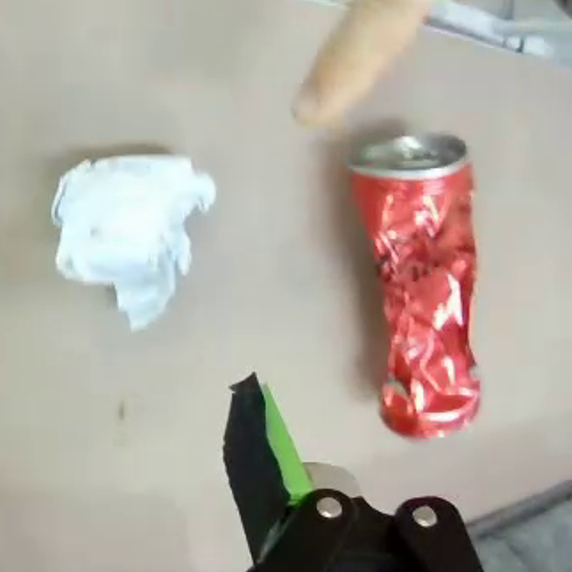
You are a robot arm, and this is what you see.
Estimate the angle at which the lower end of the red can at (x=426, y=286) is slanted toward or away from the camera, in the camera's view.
30 degrees away
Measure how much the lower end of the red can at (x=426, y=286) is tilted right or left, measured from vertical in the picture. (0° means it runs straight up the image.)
3 degrees right
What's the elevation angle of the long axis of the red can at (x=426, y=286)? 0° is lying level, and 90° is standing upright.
2 degrees
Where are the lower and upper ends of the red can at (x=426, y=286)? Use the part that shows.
(x=427, y=438) and (x=409, y=135)
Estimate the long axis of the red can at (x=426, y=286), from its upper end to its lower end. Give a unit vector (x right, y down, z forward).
[0.16, 0.88, 0.45]
